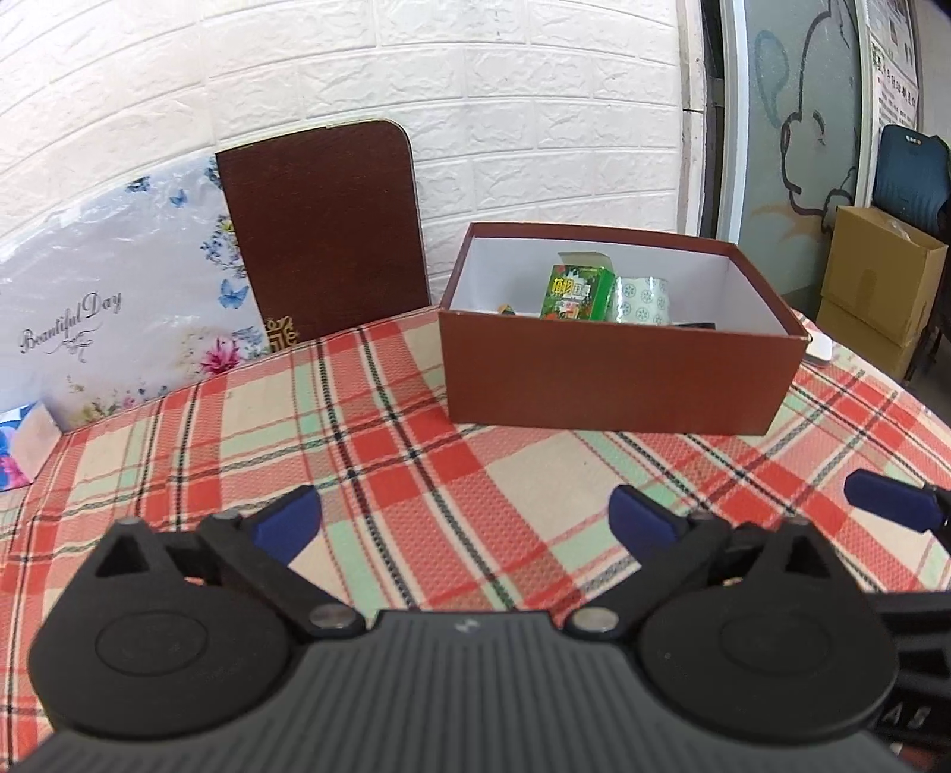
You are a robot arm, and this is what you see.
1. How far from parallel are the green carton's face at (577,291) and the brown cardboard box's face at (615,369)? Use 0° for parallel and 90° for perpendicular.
63 deg
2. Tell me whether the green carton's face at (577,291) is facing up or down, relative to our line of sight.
up
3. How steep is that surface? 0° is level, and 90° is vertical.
44 deg
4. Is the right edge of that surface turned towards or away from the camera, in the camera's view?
towards the camera
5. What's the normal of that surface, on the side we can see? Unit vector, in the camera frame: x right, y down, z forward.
x=-0.57, y=-0.26, z=-0.78
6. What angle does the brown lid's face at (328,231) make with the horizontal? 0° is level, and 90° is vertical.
86 deg
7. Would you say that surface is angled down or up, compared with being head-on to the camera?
down
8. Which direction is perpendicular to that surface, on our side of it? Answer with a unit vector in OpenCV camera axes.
x=0.42, y=0.47, z=-0.78
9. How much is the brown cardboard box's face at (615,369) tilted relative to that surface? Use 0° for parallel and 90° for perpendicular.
34 deg
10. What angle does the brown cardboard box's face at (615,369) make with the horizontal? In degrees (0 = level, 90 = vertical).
84 deg
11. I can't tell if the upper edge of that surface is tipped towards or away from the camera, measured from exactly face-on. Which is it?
towards the camera
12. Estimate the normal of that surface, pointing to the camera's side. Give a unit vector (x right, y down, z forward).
x=-0.13, y=0.69, z=-0.72
